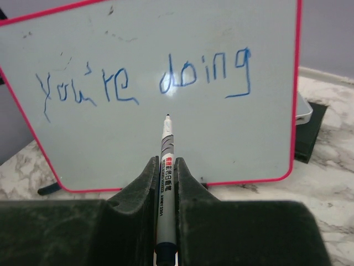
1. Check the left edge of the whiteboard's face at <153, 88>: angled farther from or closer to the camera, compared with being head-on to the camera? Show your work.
Normal (right, down, forward): (-0.15, 0.42, -0.89)
Result: Farther from the camera.
